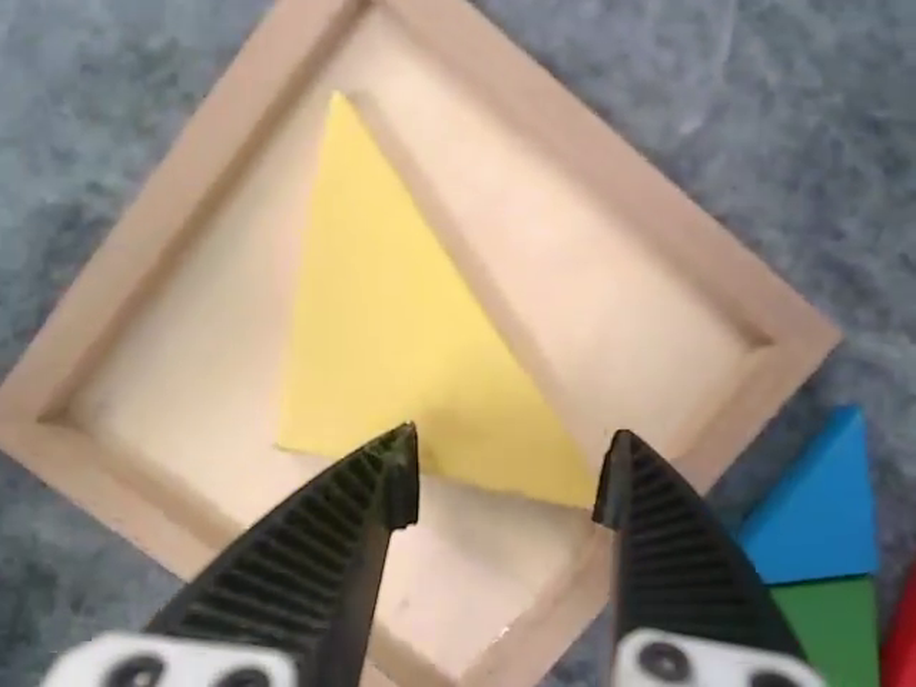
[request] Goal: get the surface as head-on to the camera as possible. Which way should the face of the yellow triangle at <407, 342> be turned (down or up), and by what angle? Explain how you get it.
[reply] Normal (right, down, forward): x=-0.03, y=0.12, z=-0.99
Result: turn it 7 degrees up
